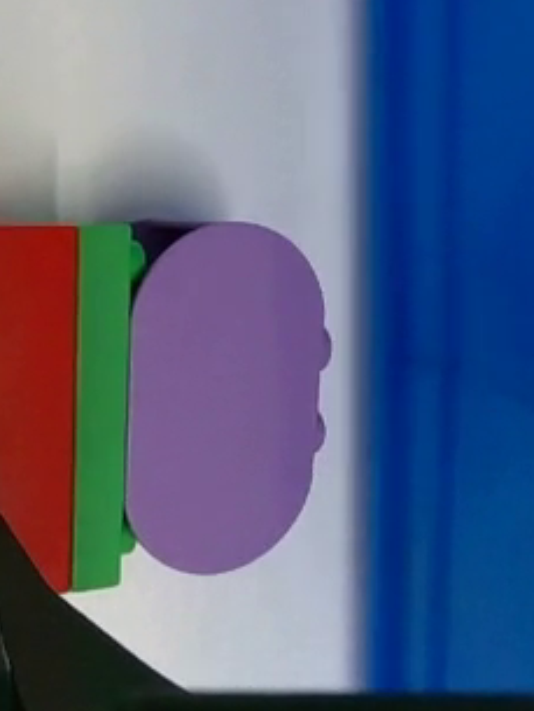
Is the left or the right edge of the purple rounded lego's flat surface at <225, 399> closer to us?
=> The left edge.
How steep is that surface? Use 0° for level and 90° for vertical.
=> 2°.
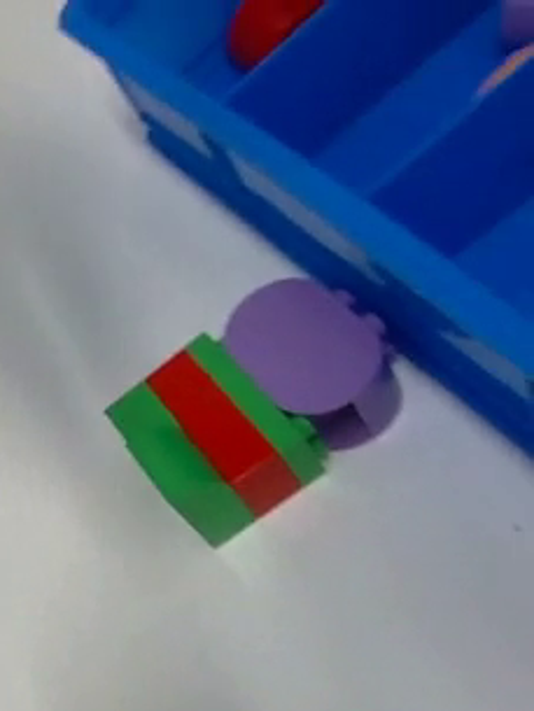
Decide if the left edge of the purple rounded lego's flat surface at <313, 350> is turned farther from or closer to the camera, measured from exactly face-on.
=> Farther from the camera.
